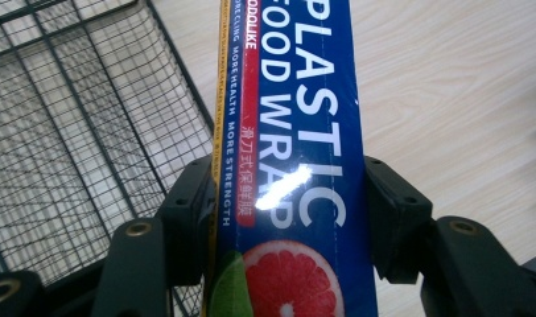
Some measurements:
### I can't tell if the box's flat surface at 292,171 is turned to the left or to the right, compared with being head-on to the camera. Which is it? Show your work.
Normal (right, down, forward): x=0.23, y=-0.28, z=-0.93
Result: Right.

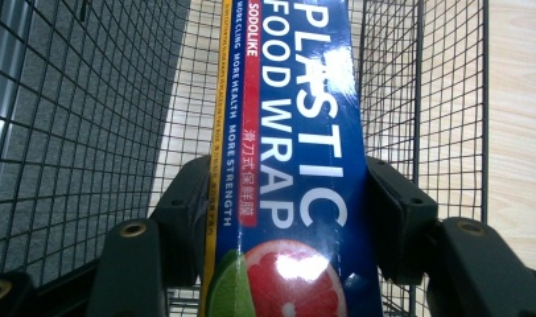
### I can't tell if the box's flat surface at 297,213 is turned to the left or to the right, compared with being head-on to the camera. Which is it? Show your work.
Normal (right, down, forward): x=0.17, y=-0.37, z=-0.91
Result: Right.

